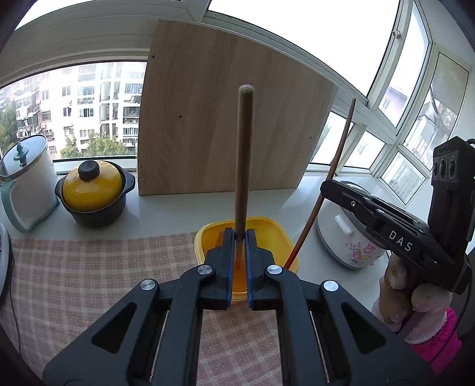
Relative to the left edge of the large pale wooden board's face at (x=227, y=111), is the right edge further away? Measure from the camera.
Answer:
yep
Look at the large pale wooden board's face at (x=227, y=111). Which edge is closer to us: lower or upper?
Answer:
upper
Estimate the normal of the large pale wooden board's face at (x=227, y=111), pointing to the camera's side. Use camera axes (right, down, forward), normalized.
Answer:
[0.41, 0.60, -0.69]
